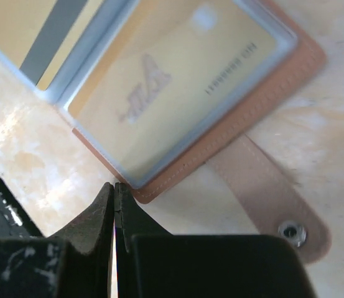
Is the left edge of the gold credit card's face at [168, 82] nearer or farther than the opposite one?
farther
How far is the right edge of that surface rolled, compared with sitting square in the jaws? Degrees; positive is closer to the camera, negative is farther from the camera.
23
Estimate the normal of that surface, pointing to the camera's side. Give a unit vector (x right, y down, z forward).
(-0.22, 0.29, -0.93)
